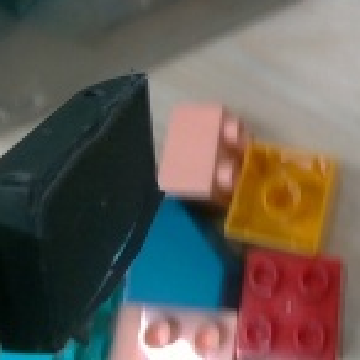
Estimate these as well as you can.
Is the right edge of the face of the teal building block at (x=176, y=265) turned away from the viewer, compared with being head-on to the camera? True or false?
False.
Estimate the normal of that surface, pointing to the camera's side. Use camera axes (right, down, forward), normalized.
x=-0.35, y=-0.23, z=-0.91
